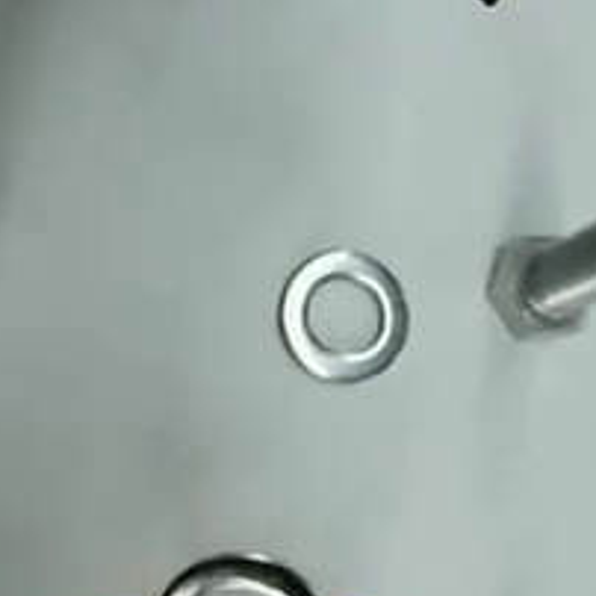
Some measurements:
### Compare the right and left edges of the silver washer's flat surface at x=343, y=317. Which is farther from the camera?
right

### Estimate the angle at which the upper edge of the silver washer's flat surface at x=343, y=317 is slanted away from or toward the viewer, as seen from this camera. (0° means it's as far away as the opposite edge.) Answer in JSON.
{"direction": "away", "degrees": 11}

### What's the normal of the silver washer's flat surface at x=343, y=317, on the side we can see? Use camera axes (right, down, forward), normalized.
(0.18, -0.22, -0.96)

